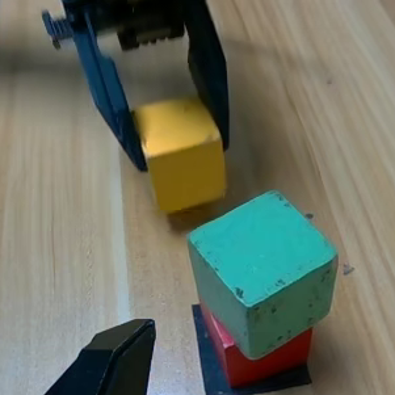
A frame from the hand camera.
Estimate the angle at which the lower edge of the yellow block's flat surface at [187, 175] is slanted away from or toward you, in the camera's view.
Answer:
34° away from me
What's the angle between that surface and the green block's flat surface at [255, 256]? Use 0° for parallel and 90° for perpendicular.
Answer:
86°
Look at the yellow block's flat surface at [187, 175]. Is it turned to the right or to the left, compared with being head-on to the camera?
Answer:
to the right
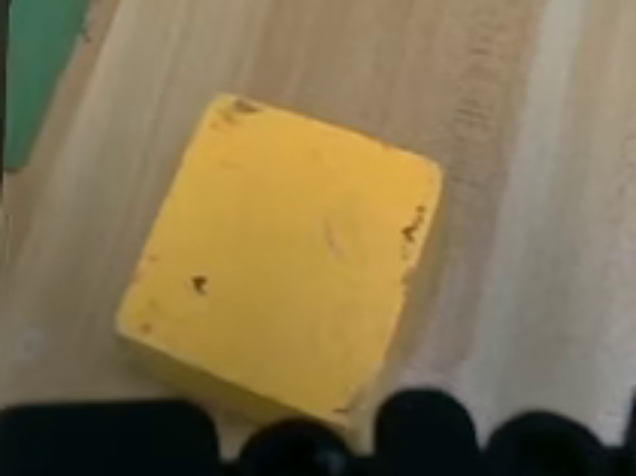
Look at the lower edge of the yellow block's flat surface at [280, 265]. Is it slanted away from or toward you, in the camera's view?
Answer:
toward me
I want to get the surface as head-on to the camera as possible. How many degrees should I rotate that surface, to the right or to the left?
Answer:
turn it 7° to the right
